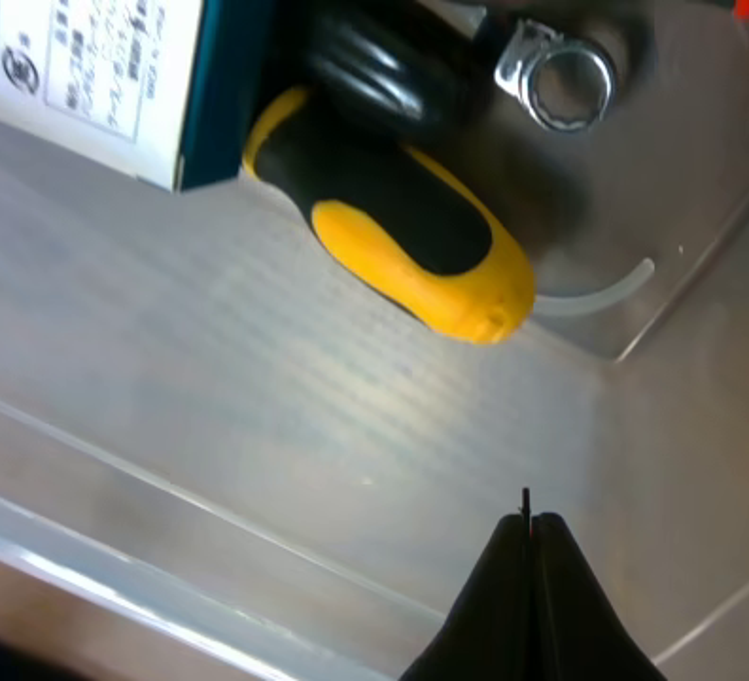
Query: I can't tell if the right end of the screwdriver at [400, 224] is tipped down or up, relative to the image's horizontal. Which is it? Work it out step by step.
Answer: Ends: right [521, 323]; left [263, 111]
Result: Down.
